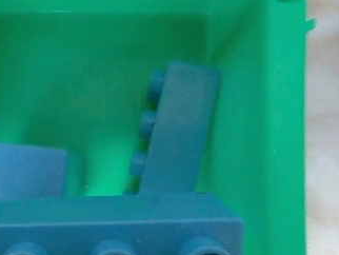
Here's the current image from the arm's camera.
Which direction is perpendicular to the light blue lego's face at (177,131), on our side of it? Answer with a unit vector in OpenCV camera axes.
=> x=0.08, y=-0.11, z=-0.99
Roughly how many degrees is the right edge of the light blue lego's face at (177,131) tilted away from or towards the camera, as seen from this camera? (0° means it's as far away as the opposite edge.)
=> away by 5 degrees
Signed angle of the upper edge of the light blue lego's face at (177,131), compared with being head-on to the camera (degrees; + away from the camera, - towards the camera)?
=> 6
